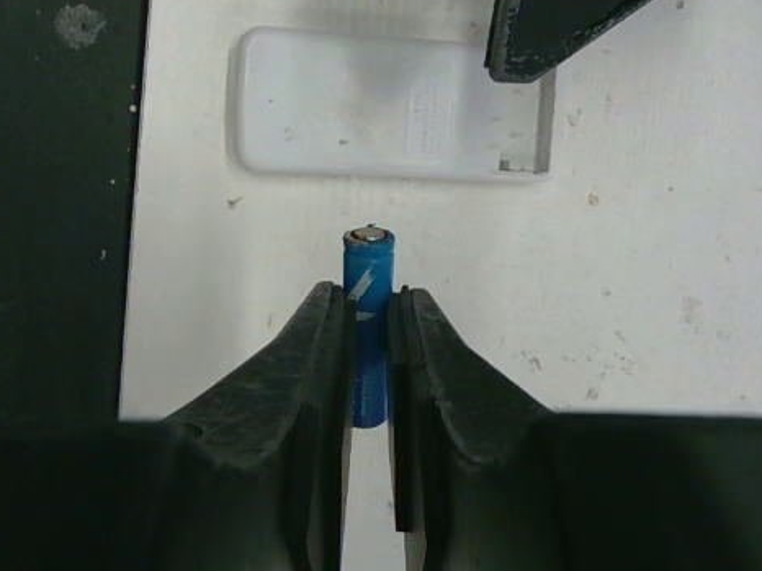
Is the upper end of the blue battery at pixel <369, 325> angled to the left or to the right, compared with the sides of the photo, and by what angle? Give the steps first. Ends: upper <367, 226>; lower <371, 427>
Result: to the left by 1 degree
